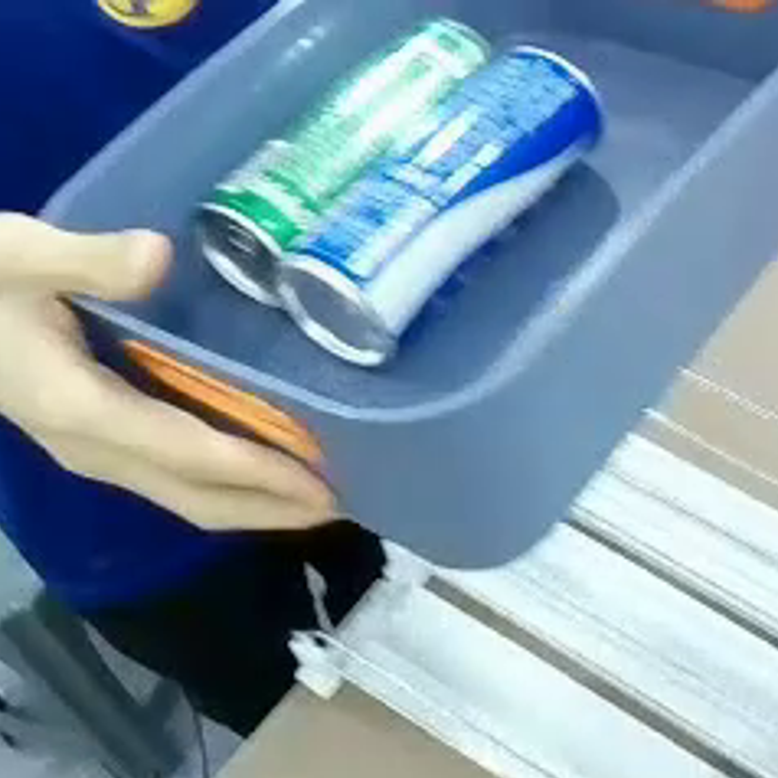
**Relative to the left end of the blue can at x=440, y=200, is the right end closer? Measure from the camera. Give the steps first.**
Ends: right x=579, y=72; left x=307, y=334
Axis, left to right (right, down, forward): [0.62, -0.70, 0.36]
Result: Nope

